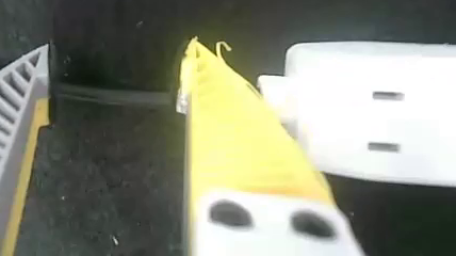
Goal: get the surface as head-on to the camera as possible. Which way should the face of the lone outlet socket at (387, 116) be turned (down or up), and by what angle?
turn it 7 deg up
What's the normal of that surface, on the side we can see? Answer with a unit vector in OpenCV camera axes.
(0.06, 0.15, -0.99)
